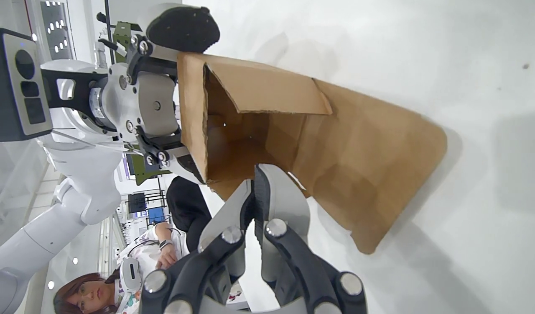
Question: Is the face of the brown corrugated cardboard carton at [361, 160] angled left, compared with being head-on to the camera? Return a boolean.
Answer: true

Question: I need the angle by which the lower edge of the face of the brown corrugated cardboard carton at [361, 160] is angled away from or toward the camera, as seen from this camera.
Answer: 7° away

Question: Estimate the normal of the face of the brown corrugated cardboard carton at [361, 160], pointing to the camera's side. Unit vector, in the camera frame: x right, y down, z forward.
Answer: [-0.83, 0.11, -0.54]

